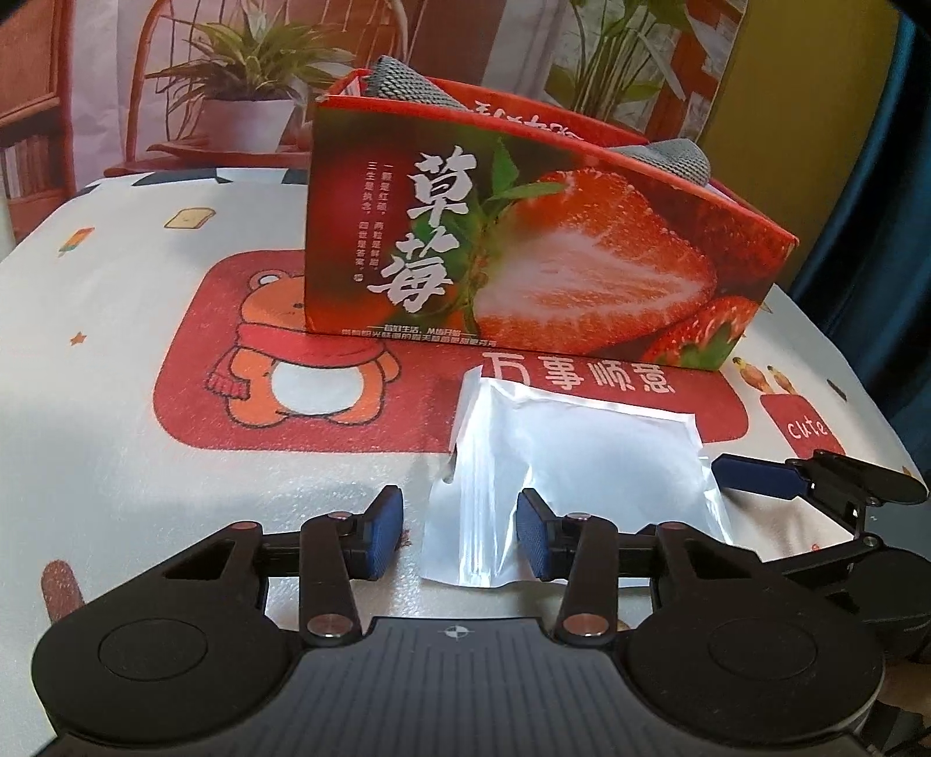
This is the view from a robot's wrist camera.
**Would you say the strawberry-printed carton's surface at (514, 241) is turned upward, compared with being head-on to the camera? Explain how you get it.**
Normal (right, down, forward): (0.14, 0.69, -0.71)
Result: No

